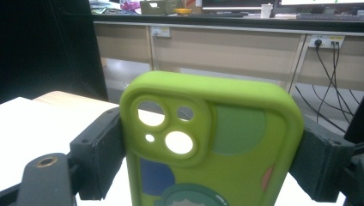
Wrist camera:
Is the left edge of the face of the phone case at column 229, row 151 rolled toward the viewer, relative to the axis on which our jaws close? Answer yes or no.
No.
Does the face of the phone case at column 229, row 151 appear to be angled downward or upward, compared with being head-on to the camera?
Downward.
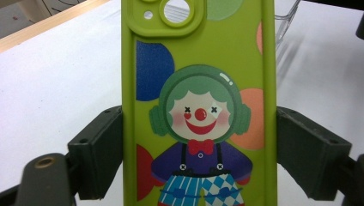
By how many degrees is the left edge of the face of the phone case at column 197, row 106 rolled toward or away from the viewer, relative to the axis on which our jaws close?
Away from the viewer by 1 deg.
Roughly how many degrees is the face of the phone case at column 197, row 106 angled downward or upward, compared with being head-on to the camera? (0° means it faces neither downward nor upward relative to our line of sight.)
Downward by 4 deg.
